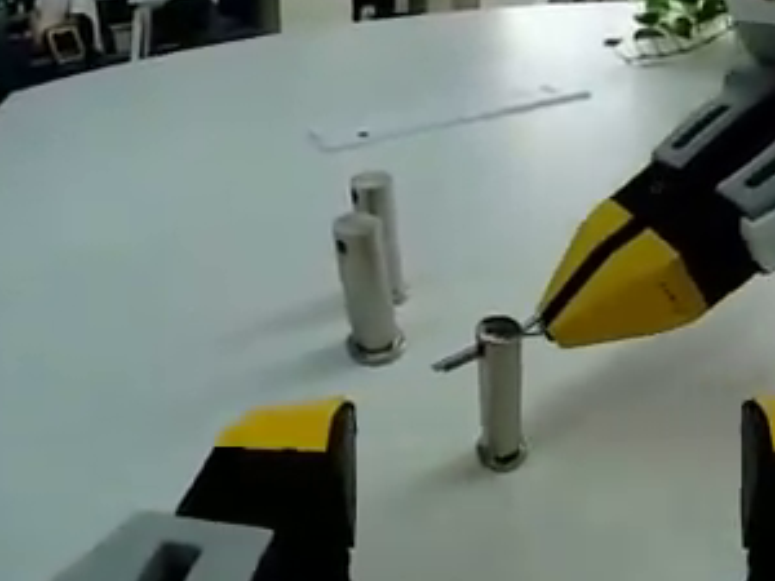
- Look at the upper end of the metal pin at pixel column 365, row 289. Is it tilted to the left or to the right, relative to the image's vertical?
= Left
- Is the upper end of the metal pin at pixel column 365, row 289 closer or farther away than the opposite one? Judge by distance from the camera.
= Closer
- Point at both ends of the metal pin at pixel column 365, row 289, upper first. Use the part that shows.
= column 354, row 212 and column 380, row 364
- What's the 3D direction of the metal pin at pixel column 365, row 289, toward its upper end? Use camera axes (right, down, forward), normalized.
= [-0.11, -0.81, -0.58]
